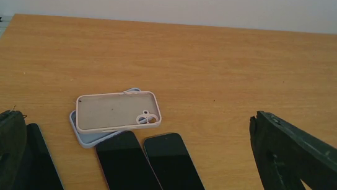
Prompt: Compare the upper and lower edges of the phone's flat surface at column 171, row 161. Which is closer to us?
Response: Lower.

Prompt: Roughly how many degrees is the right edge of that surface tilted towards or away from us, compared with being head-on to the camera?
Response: 15 degrees away.

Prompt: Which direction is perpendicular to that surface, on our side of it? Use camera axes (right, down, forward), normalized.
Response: x=0.22, y=-0.64, z=-0.73

